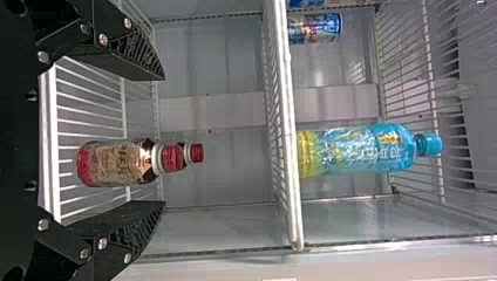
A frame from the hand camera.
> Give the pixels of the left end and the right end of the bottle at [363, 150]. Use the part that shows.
[297, 155] and [442, 144]
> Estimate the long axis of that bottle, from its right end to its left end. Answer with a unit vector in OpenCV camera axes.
[-1.00, 0.07, -0.01]
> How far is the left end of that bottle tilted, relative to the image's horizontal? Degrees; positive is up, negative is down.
-4
